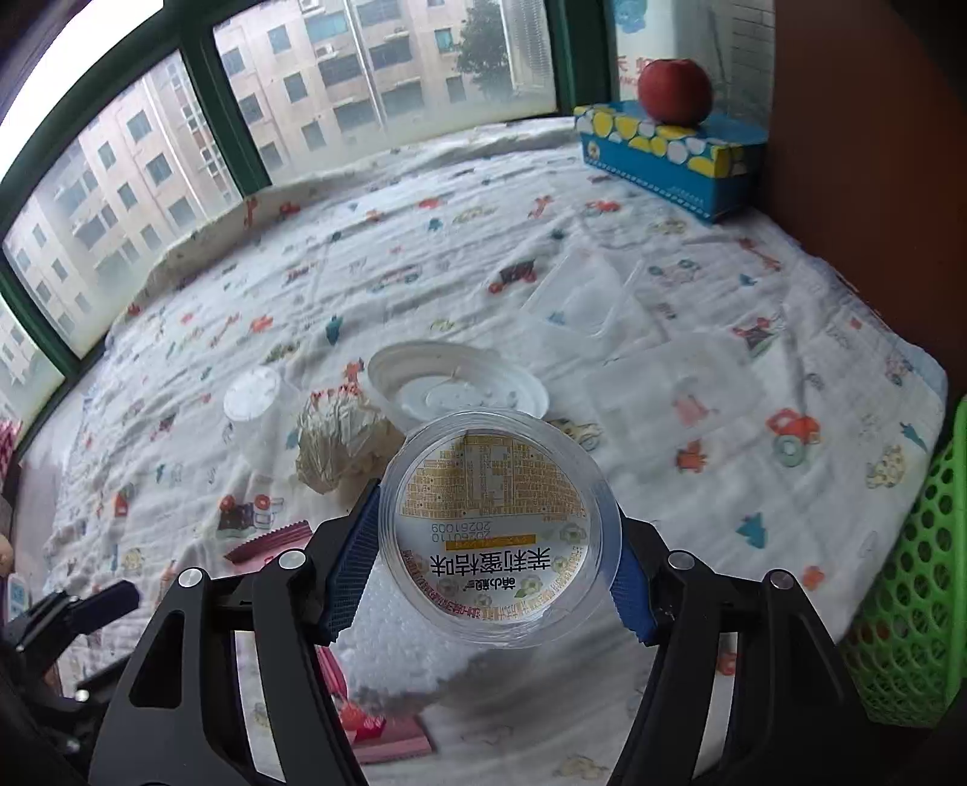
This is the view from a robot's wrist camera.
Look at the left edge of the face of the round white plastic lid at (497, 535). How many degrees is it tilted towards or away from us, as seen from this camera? 5° away from us
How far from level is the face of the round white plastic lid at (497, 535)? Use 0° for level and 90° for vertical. 16°
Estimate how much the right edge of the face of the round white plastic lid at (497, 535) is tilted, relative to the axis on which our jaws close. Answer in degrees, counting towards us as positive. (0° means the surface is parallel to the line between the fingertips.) 6
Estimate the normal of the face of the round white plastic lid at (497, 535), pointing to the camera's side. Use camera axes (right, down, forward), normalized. (-0.11, -0.35, -0.93)
